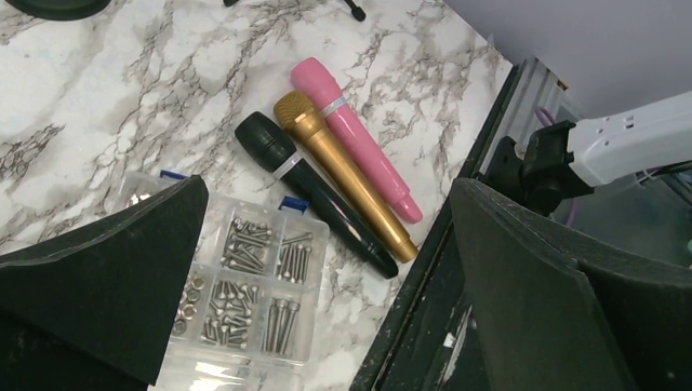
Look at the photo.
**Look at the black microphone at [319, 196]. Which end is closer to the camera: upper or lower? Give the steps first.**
Ends: upper [244, 119]; lower [395, 275]
Axis, lower to upper (right, down, forward): (-0.68, -0.70, -0.21)
Result: Upper

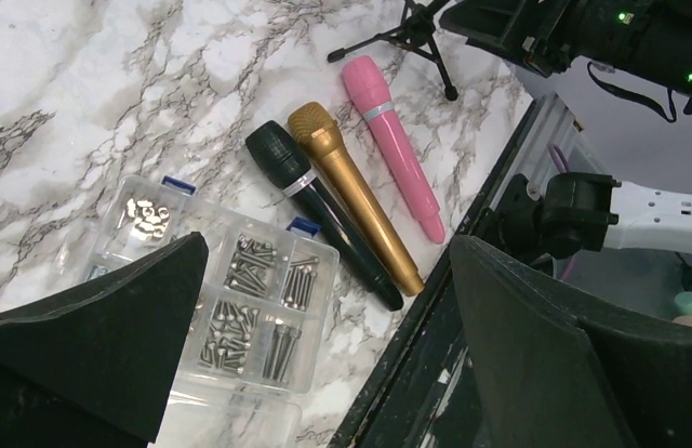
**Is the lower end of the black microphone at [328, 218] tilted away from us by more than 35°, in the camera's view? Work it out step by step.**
Ends: lower [400, 309]; upper [257, 128]
Axis, upper to lower (right, down, forward): (0.59, 0.76, 0.28)
Result: No

